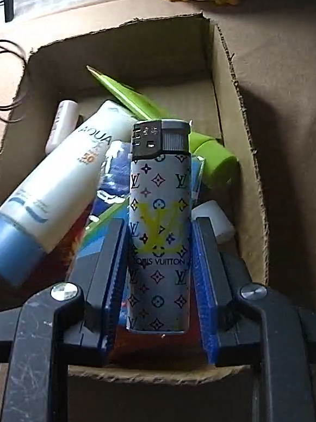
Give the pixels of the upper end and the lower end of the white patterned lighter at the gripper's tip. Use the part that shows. (x=158, y=119) and (x=160, y=333)
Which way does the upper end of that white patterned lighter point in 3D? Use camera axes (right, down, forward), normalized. x=-0.01, y=-0.99, z=0.10
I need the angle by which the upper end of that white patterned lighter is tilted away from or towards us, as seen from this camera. 3 degrees away from us
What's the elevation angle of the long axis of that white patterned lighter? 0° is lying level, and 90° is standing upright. 15 degrees
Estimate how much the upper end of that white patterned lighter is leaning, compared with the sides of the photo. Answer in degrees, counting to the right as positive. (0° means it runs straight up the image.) -1
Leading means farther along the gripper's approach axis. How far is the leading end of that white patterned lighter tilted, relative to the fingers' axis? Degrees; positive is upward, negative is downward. 58
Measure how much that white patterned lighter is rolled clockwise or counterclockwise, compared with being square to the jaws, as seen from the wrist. 1 degree counterclockwise
